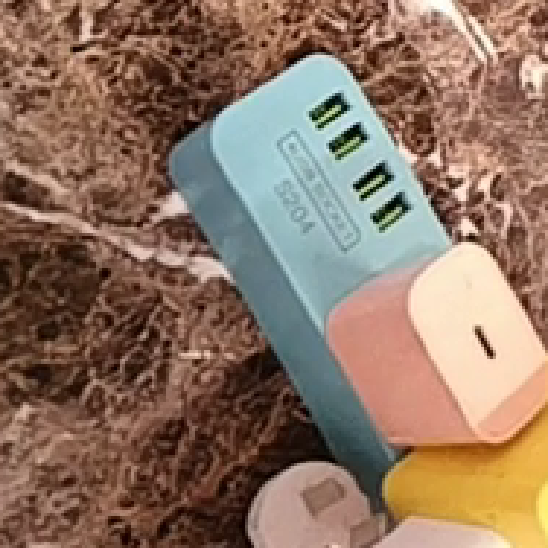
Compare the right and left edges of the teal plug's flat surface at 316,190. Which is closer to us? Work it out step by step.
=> Normal (right, down, forward): x=0.43, y=-0.13, z=-0.89
Result: left
